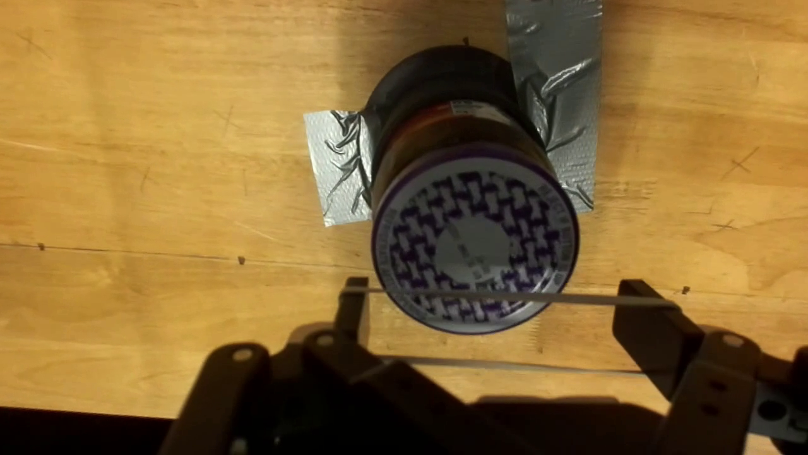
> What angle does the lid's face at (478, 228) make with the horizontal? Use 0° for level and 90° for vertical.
4°
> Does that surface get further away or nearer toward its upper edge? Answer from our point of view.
nearer
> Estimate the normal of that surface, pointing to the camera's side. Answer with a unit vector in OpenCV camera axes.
[-0.10, 0.43, -0.90]
